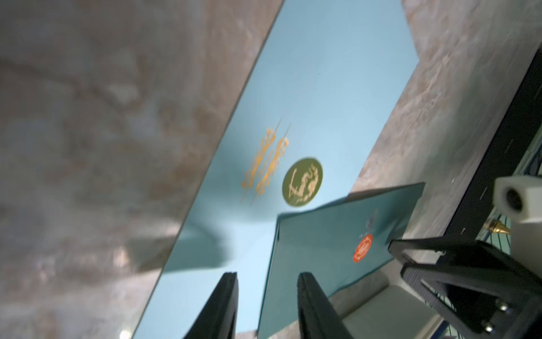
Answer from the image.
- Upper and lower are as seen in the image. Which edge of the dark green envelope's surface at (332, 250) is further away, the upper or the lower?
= Lower.
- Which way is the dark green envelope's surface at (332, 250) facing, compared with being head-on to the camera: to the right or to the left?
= Right.
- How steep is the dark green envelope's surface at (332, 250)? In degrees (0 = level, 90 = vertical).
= 0 deg.
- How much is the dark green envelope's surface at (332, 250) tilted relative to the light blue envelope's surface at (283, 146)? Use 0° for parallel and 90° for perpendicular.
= 0 deg.
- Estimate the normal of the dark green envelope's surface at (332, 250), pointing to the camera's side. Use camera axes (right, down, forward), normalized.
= x=0.52, y=0.35, z=-0.78
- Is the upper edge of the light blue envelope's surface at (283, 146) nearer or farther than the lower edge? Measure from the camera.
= Nearer.
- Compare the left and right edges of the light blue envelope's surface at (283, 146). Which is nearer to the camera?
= Left.
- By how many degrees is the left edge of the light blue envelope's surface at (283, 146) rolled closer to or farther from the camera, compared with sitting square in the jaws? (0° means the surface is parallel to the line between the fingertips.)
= 30 deg closer.
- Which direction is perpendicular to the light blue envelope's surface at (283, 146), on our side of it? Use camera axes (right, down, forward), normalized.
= x=0.52, y=0.35, z=-0.78
